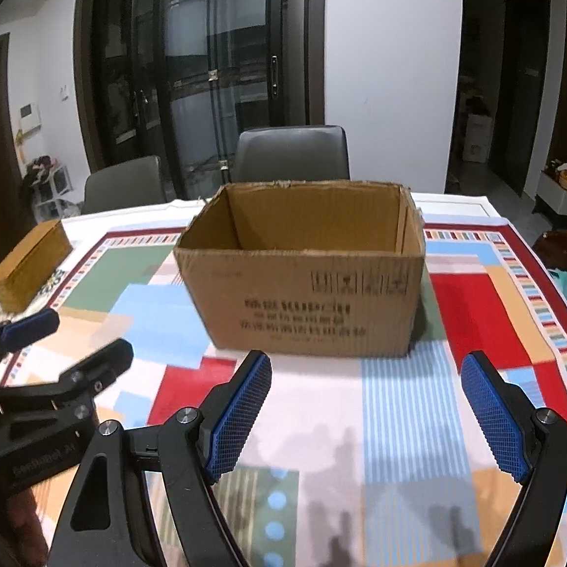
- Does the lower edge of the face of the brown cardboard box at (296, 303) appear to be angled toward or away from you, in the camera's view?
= away
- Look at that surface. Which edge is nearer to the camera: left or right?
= right
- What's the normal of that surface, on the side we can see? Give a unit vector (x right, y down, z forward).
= (-0.21, 0.68, -0.71)
